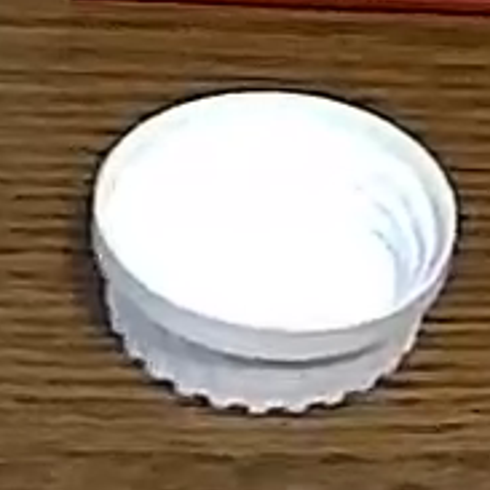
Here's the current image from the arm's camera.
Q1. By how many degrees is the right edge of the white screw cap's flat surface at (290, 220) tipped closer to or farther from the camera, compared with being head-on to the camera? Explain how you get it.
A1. Normal (right, down, forward): [0.07, -0.72, -0.69]
Result: 7 deg farther.

